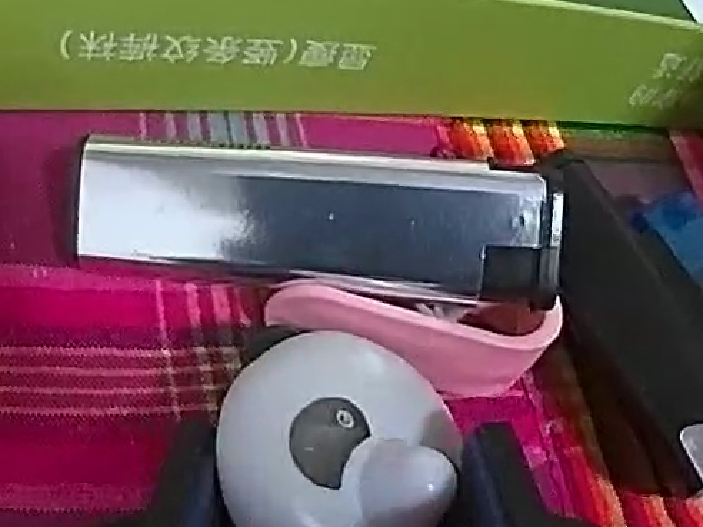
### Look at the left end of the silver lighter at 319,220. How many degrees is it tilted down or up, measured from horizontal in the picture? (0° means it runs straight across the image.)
8 degrees up.

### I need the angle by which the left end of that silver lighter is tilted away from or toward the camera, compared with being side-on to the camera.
4 degrees away.

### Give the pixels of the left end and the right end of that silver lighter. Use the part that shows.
77,187 and 562,253

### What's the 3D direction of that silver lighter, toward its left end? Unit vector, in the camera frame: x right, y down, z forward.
[-0.99, -0.14, 0.02]

